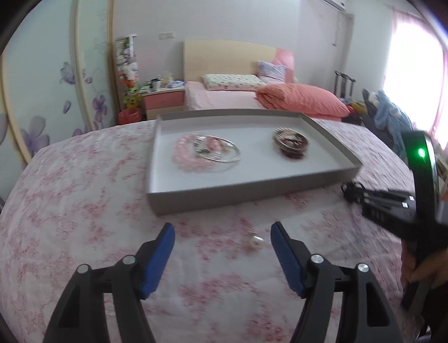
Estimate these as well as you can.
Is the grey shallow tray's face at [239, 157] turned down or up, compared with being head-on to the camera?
up

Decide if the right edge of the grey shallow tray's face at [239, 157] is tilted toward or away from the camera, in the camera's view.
away

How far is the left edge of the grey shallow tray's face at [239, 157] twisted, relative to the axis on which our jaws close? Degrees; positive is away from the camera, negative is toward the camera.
-3

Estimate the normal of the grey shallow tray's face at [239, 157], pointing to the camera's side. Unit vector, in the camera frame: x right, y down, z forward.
x=0.07, y=-0.74, z=-0.67

